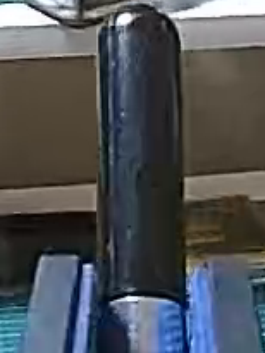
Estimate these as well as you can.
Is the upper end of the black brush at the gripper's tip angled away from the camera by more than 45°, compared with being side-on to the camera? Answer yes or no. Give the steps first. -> Ends: upper (136, 7); lower (147, 301)
Axis, lower to upper (right, down, forward): x=-0.03, y=-0.88, z=0.48
Result: No.
